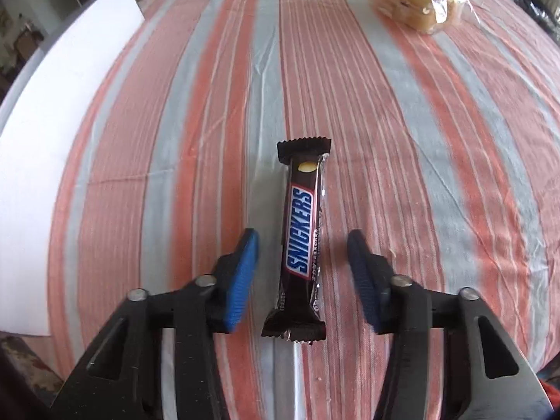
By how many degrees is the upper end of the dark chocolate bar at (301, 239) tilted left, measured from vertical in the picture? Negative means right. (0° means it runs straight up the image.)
-2
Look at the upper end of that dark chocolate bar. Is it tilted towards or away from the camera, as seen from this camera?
away from the camera
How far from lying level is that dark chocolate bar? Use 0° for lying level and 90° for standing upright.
1 degree
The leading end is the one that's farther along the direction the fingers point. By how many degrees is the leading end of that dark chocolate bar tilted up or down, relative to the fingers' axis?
up by 52 degrees
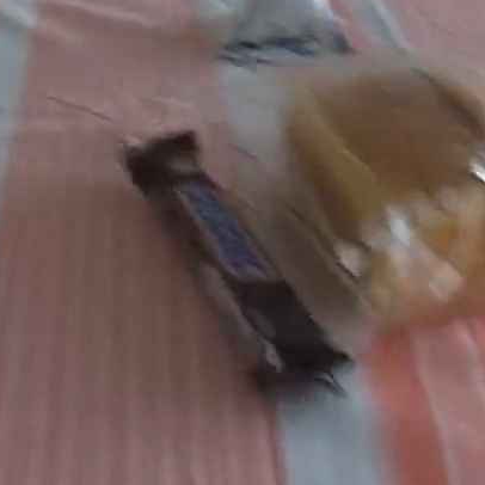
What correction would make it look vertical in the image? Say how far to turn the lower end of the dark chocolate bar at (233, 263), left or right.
turn it left by 33 degrees
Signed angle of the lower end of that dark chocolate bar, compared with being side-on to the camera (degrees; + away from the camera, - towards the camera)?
-38
